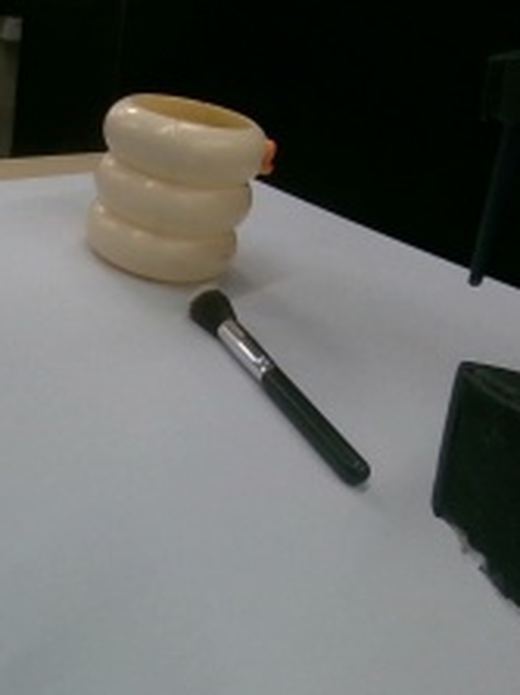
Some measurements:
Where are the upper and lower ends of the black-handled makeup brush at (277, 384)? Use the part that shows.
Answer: (198, 296) and (363, 481)
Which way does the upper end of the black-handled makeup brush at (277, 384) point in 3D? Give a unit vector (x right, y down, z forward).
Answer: (-0.49, -0.55, 0.68)
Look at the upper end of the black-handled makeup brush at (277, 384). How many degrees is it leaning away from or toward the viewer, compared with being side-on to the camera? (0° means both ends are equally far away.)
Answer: Away from the viewer by 41°.
